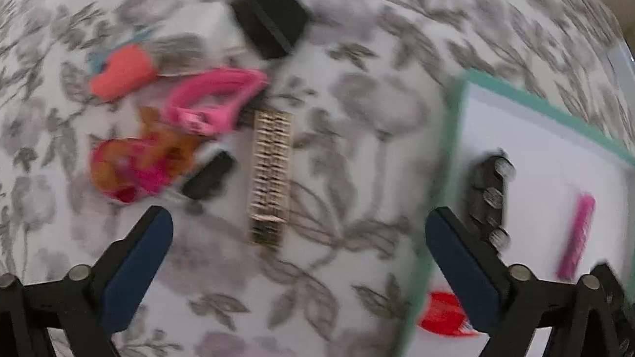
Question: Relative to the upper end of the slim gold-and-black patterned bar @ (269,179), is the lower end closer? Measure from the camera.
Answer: yes

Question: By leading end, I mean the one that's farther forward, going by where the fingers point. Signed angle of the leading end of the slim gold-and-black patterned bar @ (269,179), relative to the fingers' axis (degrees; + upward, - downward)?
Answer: 54

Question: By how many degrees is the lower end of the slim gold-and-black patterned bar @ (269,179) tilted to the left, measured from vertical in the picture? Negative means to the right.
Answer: 1

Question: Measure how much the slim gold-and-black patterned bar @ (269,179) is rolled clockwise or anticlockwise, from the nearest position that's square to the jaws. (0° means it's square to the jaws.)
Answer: 0°

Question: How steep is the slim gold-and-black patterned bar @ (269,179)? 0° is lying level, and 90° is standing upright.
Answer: 0°

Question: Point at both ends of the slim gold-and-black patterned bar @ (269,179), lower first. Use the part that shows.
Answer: (268,249) and (271,109)

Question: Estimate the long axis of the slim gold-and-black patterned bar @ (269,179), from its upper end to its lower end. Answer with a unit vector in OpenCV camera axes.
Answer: x=0.02, y=0.99, z=-0.17

